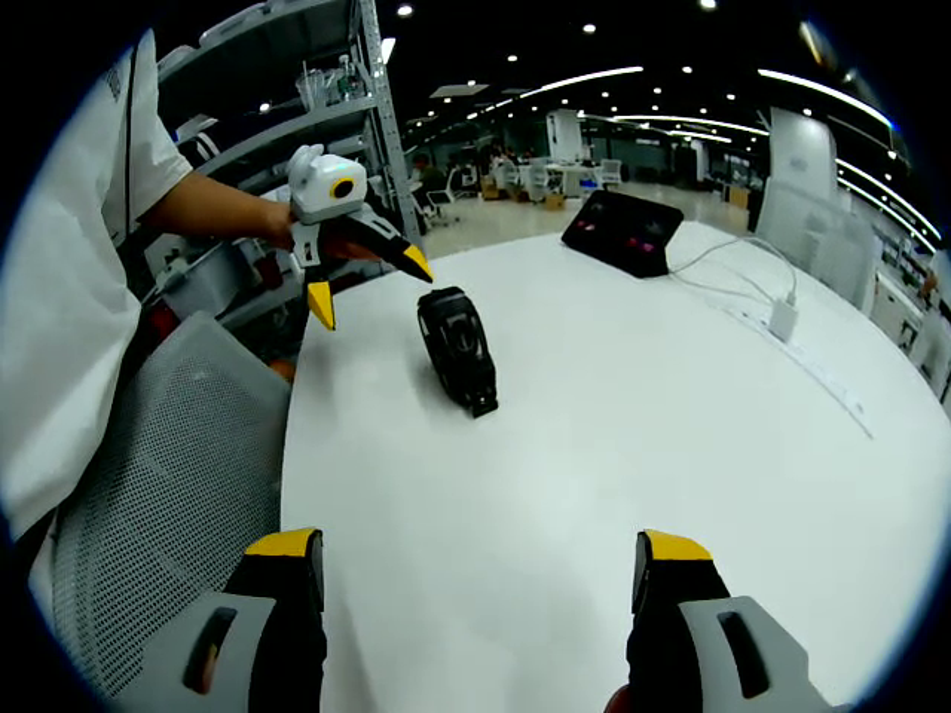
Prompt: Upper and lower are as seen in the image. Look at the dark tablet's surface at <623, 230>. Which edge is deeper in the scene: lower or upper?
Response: The upper edge.

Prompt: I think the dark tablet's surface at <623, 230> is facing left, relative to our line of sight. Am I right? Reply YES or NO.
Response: YES

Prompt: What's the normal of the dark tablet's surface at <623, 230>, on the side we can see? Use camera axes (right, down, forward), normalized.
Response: (-0.81, -0.24, -0.53)

